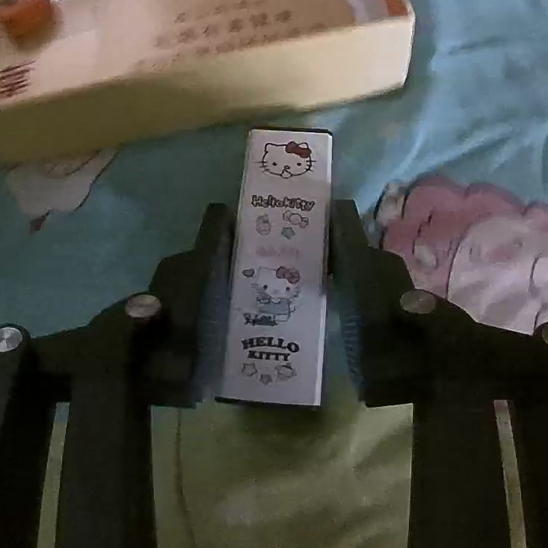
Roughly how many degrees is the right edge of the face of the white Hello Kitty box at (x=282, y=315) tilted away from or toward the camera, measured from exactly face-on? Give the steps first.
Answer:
Normal (right, down, forward): (-0.04, -0.23, -0.97)
Result: Toward the camera by 1°.
